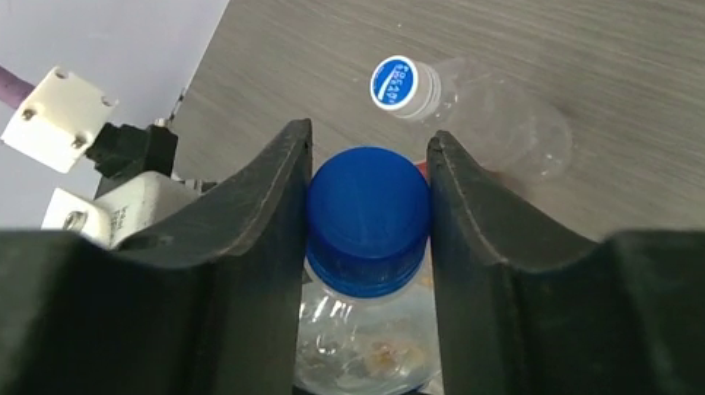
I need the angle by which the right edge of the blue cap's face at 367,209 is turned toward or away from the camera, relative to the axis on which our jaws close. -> 3° away
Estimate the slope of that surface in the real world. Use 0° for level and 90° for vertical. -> 42°
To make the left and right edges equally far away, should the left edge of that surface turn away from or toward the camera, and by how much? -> turn it 3° away from the camera
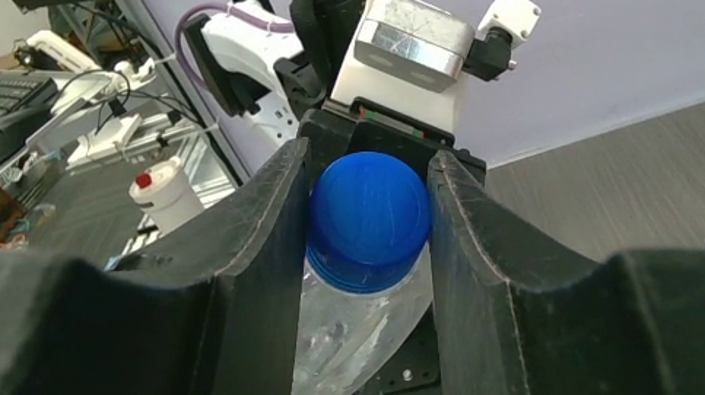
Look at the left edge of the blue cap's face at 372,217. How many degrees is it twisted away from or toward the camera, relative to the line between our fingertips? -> 7° toward
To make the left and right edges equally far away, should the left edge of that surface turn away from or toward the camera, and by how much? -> turn it 7° away from the camera
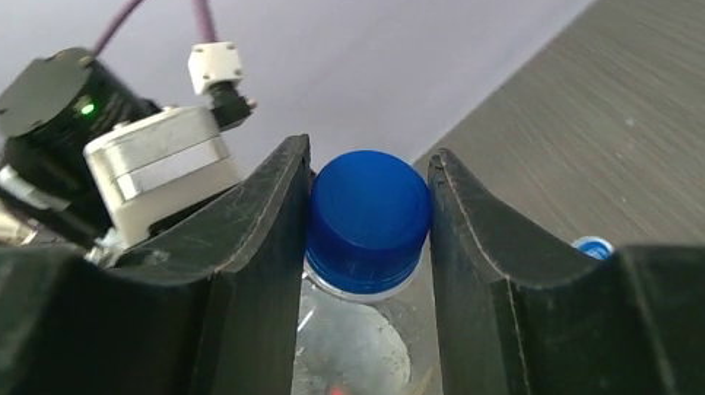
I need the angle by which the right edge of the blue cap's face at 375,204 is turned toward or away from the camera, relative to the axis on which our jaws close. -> 6° away
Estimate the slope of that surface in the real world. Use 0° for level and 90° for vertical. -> 49°
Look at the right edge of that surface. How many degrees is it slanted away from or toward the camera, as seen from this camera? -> 7° away
